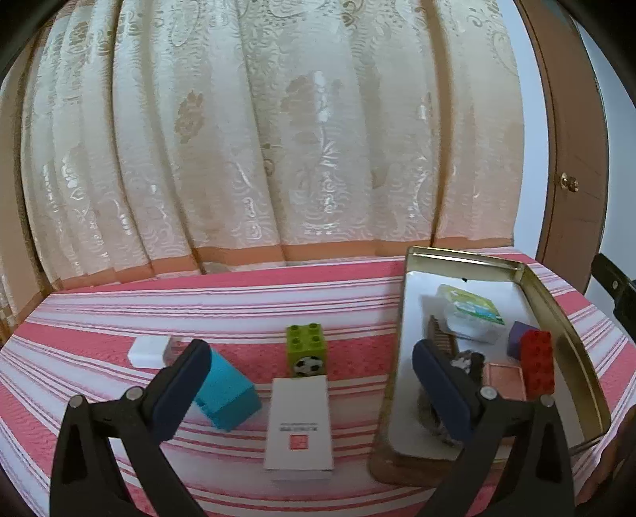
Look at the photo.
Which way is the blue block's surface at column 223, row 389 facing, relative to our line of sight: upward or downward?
upward
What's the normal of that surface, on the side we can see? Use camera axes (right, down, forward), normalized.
(-0.04, -0.91, -0.41)
